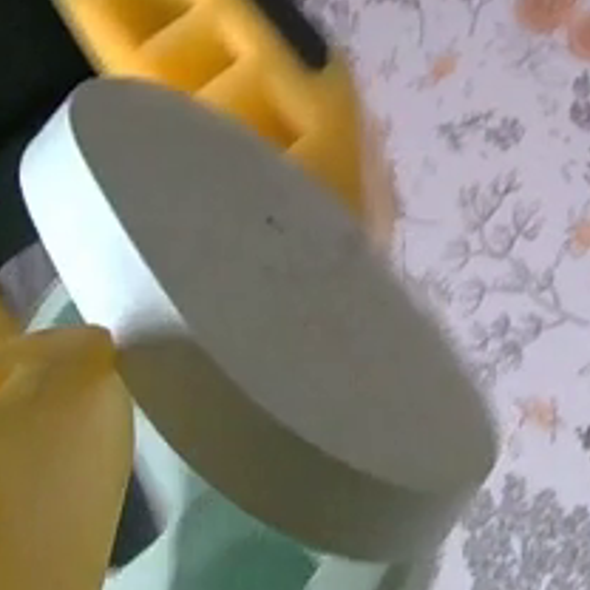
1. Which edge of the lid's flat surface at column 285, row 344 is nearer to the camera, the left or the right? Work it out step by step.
Normal (right, down, forward): (0.61, -0.64, -0.46)
Result: the left edge
